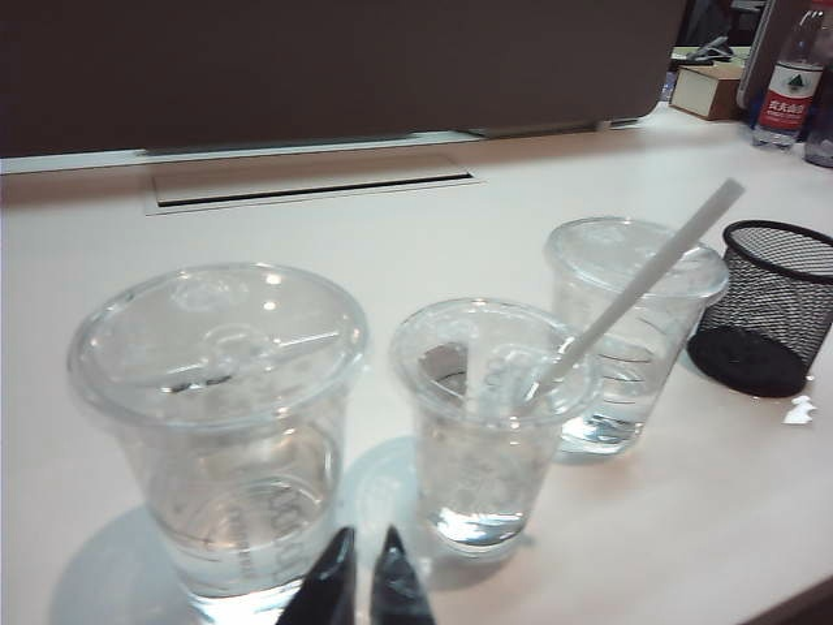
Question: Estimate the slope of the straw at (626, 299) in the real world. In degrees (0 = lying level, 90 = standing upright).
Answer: 62°

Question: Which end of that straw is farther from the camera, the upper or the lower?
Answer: Lower

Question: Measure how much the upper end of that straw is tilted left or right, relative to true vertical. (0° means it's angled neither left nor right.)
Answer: 26° right

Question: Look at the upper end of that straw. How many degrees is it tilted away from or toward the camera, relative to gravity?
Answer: 11° away

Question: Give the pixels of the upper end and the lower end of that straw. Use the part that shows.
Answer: (738, 183) and (526, 403)

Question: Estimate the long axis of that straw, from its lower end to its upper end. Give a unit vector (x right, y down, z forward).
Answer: (0.52, -0.71, -0.48)

